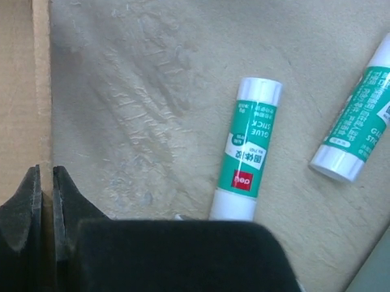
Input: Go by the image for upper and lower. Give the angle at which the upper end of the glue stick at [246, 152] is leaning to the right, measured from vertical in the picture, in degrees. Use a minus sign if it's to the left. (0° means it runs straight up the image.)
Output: 13
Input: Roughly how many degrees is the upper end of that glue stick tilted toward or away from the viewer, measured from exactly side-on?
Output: 1° away from the viewer
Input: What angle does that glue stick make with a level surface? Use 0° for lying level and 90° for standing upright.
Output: 0°
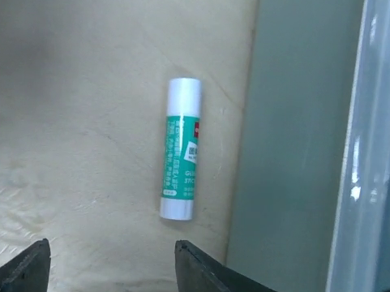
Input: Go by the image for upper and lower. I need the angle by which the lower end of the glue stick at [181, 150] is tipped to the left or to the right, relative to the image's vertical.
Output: 5° to the left
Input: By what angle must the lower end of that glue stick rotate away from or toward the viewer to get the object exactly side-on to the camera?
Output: turn it 3° away from the viewer
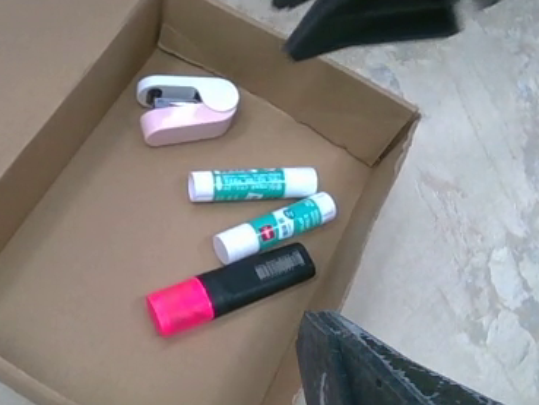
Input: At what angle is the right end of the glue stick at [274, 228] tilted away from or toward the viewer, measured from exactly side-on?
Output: 27° away from the viewer
